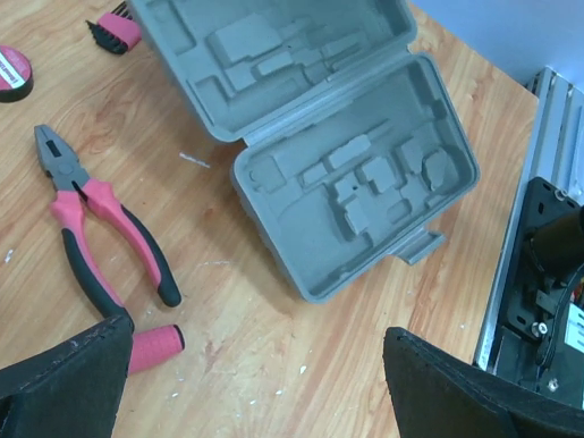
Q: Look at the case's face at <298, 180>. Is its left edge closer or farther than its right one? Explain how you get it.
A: Normal (right, down, forward): (0.43, -0.08, -0.90)
Result: closer
